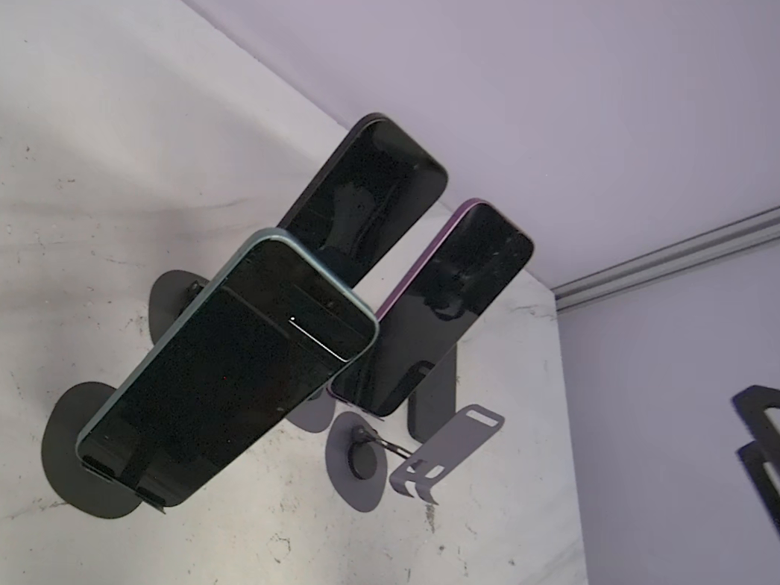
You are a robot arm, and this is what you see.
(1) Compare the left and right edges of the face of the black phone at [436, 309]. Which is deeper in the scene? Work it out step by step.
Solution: Normal (right, down, forward): [0.51, 0.42, -0.75]
Result: the right edge
